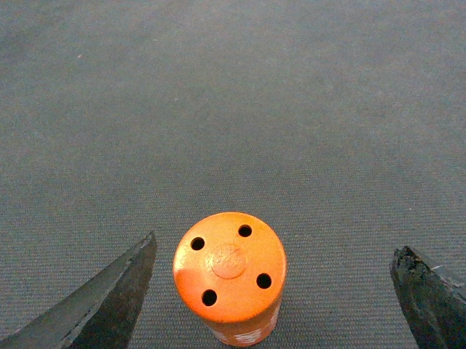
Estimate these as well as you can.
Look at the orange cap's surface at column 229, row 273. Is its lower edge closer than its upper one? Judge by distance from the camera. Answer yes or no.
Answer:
Yes
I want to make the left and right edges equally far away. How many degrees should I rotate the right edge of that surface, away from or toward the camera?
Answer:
Turn it away from the camera by 3°
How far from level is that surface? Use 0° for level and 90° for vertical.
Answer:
2°
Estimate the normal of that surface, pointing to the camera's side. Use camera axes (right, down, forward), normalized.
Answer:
[-0.04, -0.64, -0.76]
